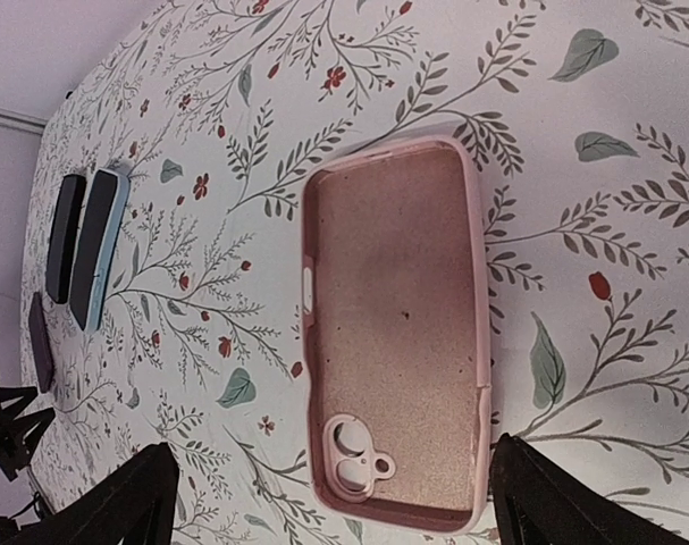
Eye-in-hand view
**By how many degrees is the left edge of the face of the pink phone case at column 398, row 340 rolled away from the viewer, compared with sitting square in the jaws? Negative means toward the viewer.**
33

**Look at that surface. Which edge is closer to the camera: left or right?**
right

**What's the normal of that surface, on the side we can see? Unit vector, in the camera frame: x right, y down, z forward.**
x=-0.52, y=-0.07, z=-0.85

